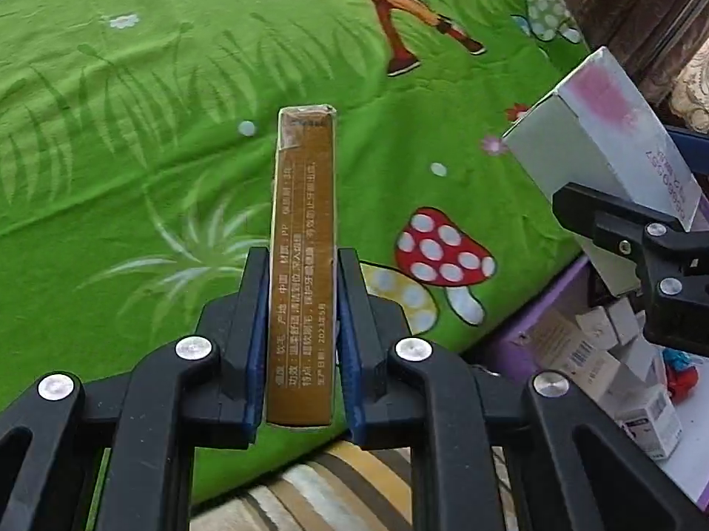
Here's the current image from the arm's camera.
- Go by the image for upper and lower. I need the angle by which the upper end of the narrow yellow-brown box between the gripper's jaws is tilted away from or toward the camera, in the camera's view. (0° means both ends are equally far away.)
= 11 degrees away from the camera
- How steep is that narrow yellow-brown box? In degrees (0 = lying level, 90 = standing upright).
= 11 degrees
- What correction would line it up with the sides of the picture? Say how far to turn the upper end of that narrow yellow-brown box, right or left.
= turn it 2 degrees left
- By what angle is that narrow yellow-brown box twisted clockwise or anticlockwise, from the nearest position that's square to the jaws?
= 3 degrees clockwise
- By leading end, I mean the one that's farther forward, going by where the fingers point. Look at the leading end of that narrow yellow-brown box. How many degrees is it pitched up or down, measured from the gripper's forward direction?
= 49 degrees up
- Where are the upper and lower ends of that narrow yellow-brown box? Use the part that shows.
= (309, 105) and (296, 427)
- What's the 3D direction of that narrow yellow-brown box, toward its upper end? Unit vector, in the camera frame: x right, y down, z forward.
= (0.00, -0.98, 0.18)
